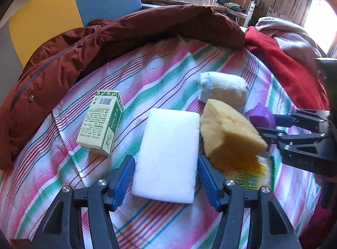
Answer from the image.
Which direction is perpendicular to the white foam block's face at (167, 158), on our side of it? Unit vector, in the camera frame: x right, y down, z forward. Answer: [0.00, -0.47, -0.88]
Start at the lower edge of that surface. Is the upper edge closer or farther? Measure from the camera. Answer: farther
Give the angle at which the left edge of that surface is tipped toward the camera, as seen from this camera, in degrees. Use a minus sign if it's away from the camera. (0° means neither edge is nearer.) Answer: 0
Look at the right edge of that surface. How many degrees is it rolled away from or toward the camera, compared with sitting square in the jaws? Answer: toward by 2 degrees
